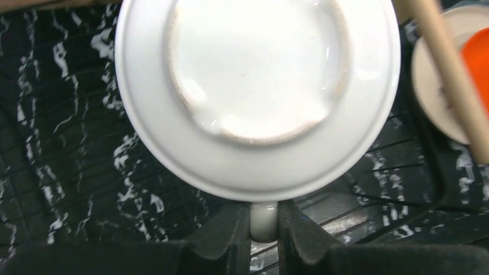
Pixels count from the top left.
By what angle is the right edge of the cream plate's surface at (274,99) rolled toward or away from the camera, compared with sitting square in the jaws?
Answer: 6° away from the camera
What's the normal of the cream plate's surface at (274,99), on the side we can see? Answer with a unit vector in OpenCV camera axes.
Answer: [0.03, 0.18, -0.98]
